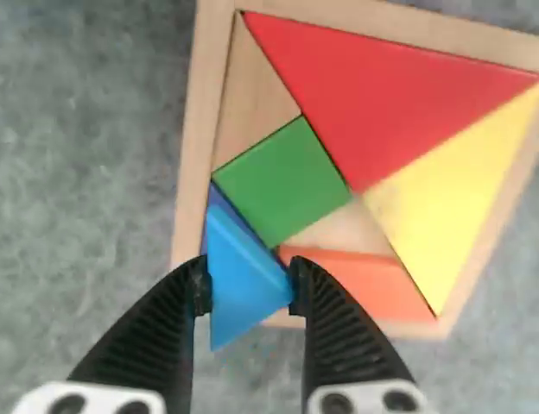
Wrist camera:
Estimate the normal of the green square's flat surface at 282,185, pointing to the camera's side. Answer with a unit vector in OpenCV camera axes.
(0.11, 0.44, -0.89)

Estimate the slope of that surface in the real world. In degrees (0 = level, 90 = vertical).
1 degree

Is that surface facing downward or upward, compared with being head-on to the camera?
downward

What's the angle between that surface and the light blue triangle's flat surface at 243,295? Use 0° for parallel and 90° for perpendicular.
16 degrees

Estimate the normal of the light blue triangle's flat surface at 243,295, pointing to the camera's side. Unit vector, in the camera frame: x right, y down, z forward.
(-0.01, 0.19, -0.98)

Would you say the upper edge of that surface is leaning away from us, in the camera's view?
no

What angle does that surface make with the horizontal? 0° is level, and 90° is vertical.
16 degrees

